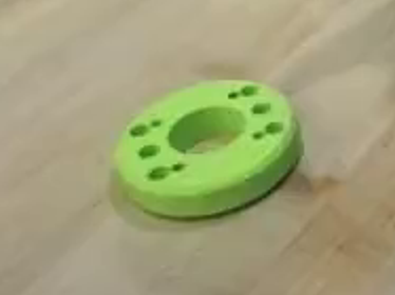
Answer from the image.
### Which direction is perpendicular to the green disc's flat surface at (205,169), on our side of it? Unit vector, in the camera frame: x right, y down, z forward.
[-0.25, -0.73, -0.64]

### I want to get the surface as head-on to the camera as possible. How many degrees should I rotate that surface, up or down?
turn it 47° down

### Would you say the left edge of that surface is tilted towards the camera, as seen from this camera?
no

